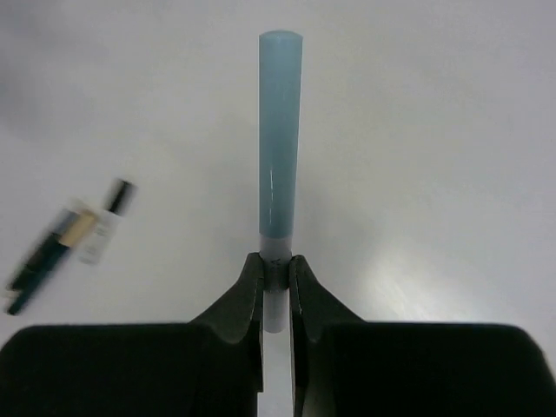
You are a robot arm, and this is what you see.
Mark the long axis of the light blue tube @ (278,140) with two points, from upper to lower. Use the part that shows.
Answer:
(279,30) and (278,238)
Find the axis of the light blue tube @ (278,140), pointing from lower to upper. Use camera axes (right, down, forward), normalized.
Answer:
x=0.01, y=-0.86, z=-0.51
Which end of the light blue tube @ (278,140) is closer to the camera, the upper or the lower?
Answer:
The upper end.
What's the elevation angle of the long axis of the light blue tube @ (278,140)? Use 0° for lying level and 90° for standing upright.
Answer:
38°.
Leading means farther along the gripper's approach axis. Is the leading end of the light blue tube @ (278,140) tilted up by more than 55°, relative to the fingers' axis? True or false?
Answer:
True.
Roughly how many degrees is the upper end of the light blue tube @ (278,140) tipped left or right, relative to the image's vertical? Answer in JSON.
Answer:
{"direction": "none", "degrees": 0}
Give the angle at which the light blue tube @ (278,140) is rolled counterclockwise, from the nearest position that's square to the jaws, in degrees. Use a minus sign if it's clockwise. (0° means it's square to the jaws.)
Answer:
-1
